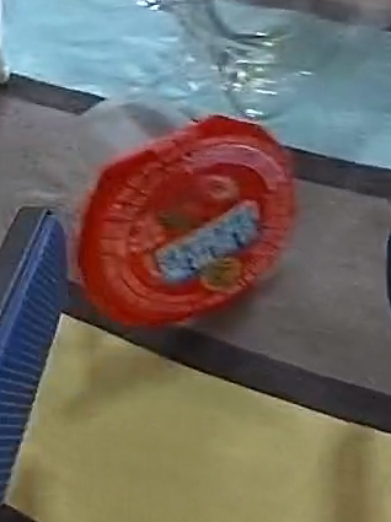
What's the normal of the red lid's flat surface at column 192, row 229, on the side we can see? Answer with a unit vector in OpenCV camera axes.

(0.43, 0.57, -0.70)

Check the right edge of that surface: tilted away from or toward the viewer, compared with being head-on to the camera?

Away from the viewer.

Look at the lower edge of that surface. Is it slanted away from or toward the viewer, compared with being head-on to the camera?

Away from the viewer.

